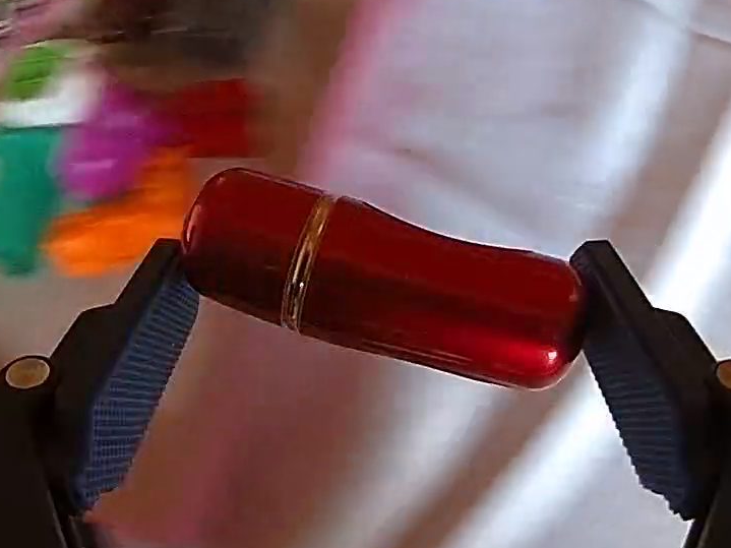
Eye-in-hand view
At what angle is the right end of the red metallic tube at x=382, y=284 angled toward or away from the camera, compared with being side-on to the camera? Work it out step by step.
Ends: right x=580, y=345; left x=189, y=209
Axis, left to right (right, down, forward): [0.94, 0.34, -0.03]
Result: 0 degrees
